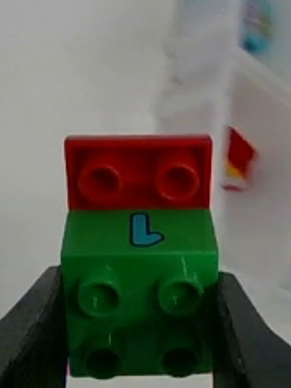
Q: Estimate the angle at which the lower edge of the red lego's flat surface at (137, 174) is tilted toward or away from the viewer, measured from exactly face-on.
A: 31° away from the viewer
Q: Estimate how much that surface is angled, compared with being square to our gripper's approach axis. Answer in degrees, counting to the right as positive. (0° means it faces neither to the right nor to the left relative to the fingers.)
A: 3
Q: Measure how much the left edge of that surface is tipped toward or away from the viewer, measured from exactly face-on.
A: 0°
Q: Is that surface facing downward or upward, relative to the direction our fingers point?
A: upward
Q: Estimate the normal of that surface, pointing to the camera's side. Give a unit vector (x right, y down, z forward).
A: (0.00, 0.54, -0.84)
